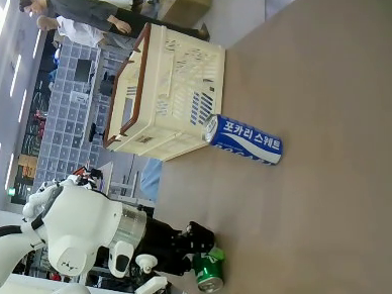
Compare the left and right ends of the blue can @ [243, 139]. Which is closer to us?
the left end
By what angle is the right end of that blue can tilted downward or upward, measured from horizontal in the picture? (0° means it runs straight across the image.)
downward by 19 degrees
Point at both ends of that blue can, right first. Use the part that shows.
[281, 153] and [203, 126]
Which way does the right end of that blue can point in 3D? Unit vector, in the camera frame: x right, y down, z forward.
x=0.91, y=0.25, z=0.32
